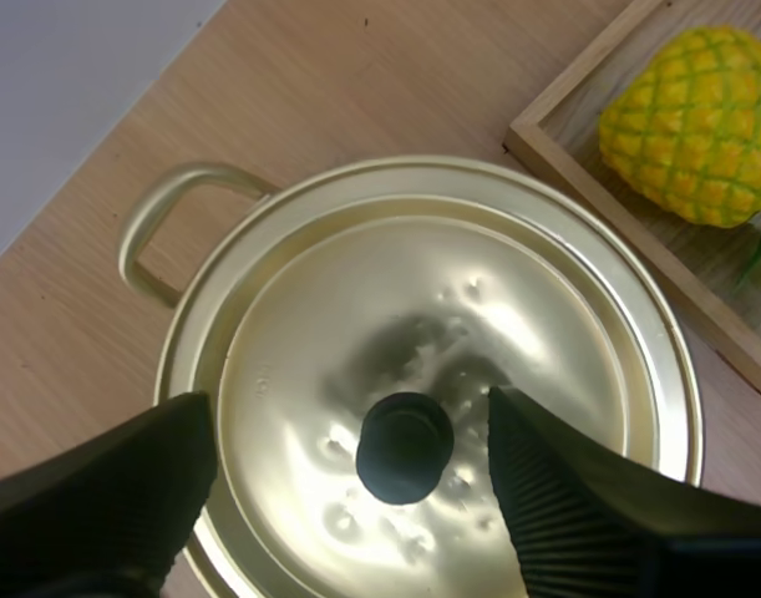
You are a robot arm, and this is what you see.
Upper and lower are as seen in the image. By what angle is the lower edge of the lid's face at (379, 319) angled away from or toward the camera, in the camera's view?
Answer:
away from the camera by 2 deg
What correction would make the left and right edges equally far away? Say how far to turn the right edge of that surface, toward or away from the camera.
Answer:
turn it away from the camera by 10 deg
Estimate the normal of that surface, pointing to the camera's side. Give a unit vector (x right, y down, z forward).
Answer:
x=-0.18, y=-0.01, z=-0.98
